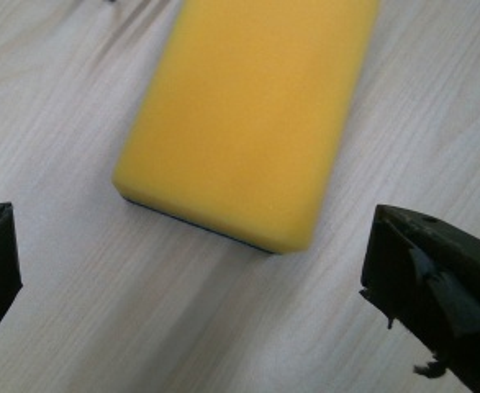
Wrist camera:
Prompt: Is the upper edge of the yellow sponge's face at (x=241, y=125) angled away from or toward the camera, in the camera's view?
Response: Away.

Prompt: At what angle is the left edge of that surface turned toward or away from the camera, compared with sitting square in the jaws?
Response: 2° away.

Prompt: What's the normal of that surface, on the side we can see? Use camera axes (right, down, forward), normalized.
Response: x=0.18, y=-0.19, z=-0.96

